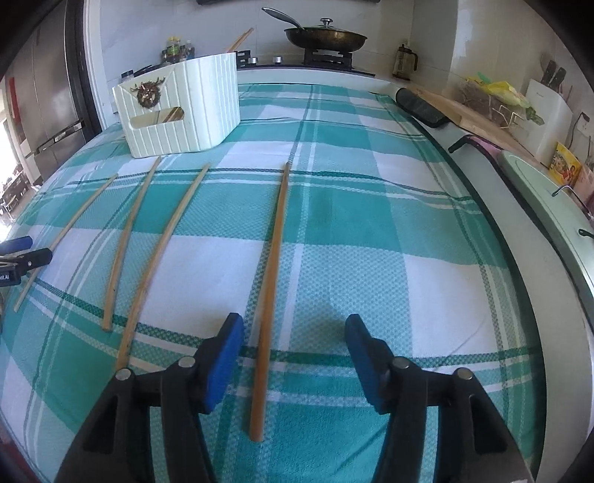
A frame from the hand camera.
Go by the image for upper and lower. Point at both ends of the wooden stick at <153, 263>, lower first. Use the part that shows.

<118, 371> and <208, 163>

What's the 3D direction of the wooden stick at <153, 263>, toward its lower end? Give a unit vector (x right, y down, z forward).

[-0.04, 0.75, -0.66]

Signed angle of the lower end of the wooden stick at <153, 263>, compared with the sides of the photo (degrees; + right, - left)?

-23

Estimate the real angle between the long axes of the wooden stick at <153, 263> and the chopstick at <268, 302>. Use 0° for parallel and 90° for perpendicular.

0 degrees.

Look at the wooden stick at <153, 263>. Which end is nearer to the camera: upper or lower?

Lower.

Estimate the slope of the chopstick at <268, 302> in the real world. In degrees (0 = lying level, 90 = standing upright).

1 degree.

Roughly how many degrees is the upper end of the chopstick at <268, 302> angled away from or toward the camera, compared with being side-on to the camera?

40 degrees away.

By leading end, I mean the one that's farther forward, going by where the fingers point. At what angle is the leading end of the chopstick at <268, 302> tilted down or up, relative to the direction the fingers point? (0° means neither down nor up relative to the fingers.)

37 degrees up.

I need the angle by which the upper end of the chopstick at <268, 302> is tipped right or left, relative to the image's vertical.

6 degrees right.

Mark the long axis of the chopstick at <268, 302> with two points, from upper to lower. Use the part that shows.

<287, 162> and <255, 441>

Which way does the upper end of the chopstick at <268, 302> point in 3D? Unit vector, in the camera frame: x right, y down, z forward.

[0.04, -0.74, 0.67]

